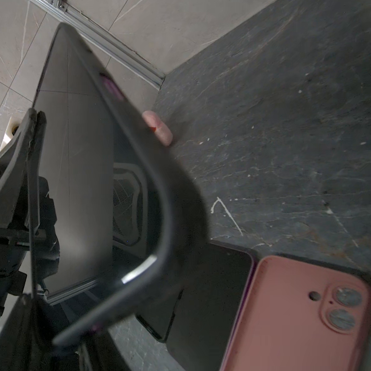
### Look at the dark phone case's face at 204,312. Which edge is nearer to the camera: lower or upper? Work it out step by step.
Normal (right, down, forward): (-0.66, -0.43, -0.61)
Result: The lower edge

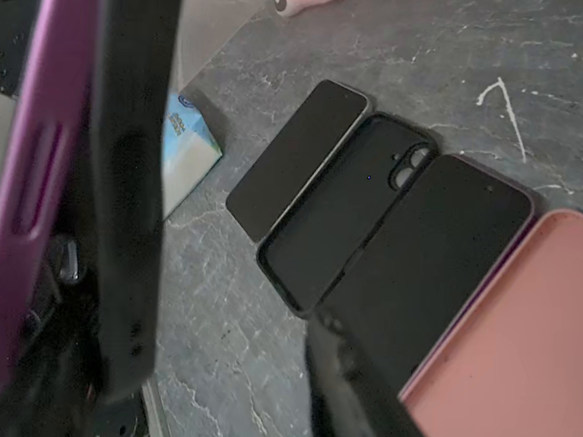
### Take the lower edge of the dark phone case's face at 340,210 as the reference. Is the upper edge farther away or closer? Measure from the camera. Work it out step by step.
Normal (right, down, forward): (-0.53, -0.49, -0.69)
Result: Farther away

